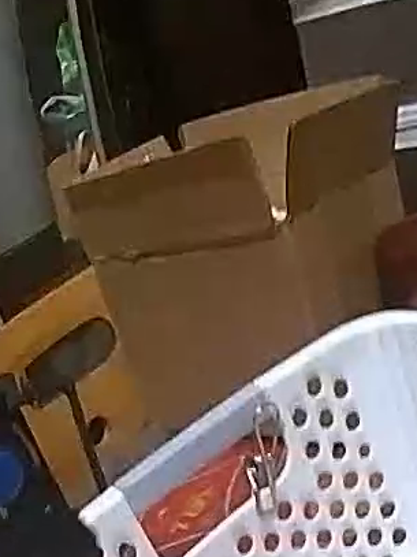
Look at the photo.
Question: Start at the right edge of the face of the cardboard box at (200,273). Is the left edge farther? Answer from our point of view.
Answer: Yes.

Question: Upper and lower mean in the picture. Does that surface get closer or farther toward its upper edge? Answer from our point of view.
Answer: Closer.

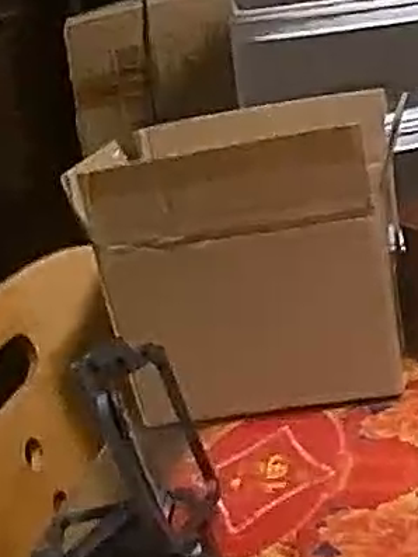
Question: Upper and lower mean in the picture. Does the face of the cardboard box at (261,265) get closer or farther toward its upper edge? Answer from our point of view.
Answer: Closer.

